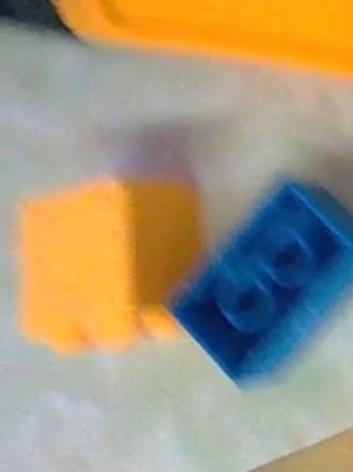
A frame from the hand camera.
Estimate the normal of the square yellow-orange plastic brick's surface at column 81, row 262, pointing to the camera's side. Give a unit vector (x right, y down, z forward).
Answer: x=-0.59, y=-0.07, z=-0.80
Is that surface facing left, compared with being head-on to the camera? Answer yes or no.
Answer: yes
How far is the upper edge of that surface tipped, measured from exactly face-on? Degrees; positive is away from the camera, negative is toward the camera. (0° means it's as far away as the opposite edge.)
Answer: 4
